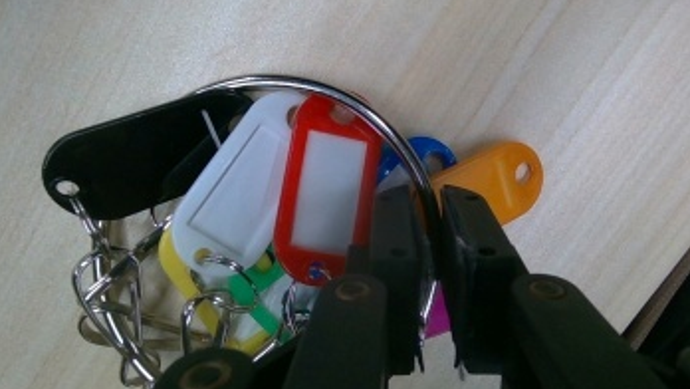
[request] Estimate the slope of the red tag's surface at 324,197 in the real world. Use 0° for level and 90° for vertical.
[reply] 9 degrees
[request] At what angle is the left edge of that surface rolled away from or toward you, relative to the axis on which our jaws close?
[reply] 10 degrees toward
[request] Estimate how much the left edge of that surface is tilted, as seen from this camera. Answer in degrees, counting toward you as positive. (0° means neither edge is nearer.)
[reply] 2
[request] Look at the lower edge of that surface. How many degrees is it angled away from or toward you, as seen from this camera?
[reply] 6 degrees away
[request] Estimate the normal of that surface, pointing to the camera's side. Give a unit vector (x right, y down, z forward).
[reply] [0.08, 0.09, -0.99]
